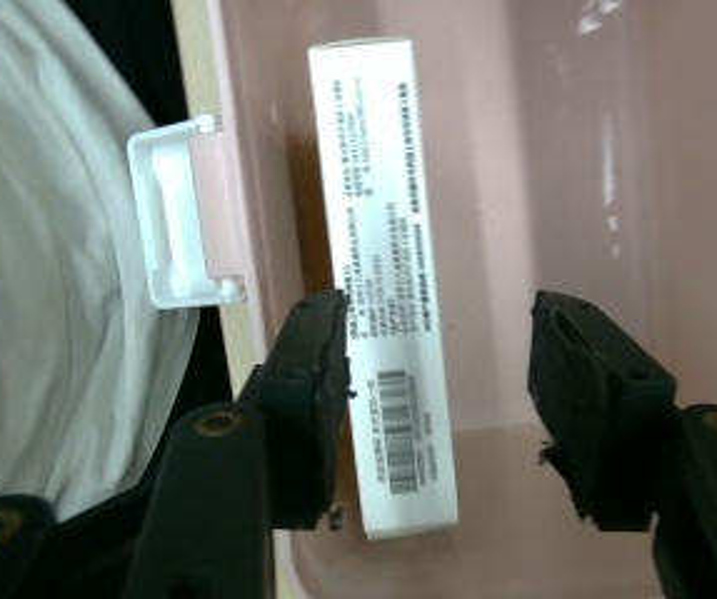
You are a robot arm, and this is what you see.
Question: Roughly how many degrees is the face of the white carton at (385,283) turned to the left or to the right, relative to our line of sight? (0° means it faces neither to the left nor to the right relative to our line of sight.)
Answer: Left by 2°.

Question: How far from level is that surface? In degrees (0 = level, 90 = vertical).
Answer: 3°.

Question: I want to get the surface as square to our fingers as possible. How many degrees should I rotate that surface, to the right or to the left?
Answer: Turn it right by 2°.

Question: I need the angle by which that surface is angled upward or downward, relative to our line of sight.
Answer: Down by 4°.

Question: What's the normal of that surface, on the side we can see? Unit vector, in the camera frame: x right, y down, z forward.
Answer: (-0.08, 0.10, -0.99)

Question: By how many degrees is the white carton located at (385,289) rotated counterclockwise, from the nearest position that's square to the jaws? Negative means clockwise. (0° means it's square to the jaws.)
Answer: 7

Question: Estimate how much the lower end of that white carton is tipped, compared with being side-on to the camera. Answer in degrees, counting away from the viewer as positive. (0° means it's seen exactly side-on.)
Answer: 5

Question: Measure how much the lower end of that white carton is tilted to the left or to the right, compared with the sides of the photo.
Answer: Right by 6°.

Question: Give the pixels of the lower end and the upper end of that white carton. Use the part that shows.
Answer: (413,535) and (358,39)

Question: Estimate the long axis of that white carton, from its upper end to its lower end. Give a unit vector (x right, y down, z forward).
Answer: (0.11, 0.99, 0.08)

